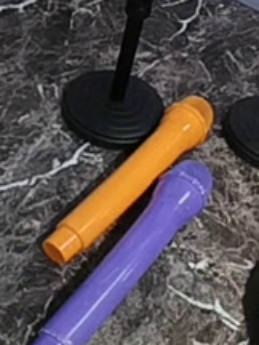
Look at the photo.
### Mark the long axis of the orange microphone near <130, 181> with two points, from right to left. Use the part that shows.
<207, 101> and <49, 257>

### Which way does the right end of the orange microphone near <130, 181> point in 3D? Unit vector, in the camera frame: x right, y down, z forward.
(0.59, -0.57, 0.57)

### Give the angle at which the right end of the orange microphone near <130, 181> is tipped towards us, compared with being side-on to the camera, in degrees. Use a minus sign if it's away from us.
-36

